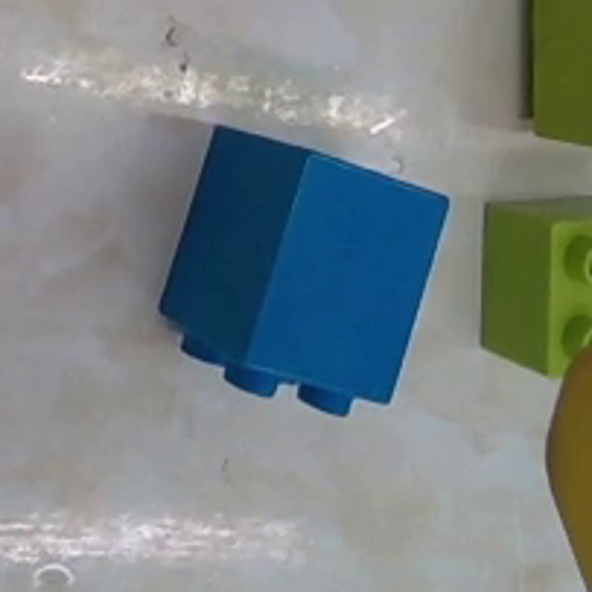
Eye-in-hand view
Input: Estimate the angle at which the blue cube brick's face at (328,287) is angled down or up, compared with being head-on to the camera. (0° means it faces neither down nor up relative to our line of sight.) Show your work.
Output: Normal (right, down, forward): [0.50, 0.26, -0.82]
Result: Down by 17 degrees.
